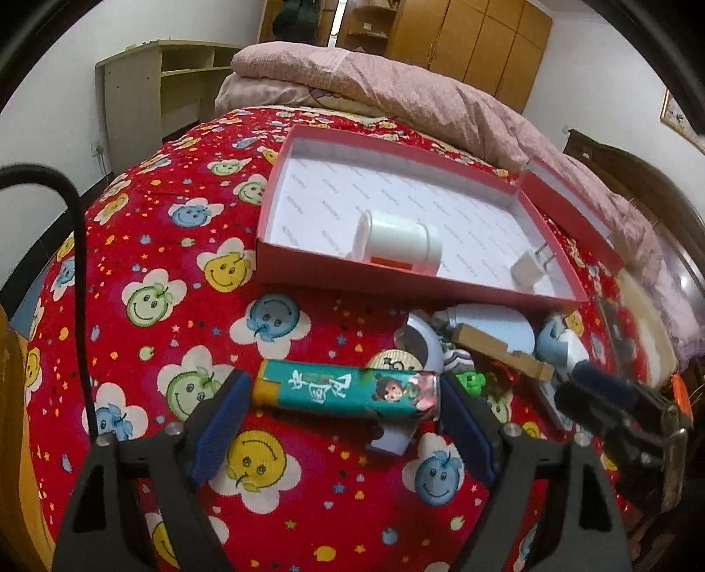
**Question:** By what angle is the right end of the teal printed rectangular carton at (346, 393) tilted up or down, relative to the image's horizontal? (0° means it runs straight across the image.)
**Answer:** Down by 5 deg.

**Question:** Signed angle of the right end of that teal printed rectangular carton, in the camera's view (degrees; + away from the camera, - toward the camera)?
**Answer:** -4

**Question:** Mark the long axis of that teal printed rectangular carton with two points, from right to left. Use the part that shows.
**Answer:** (440, 397) and (254, 380)

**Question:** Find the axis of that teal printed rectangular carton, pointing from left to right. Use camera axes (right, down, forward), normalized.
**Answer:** (1.00, 0.06, -0.07)

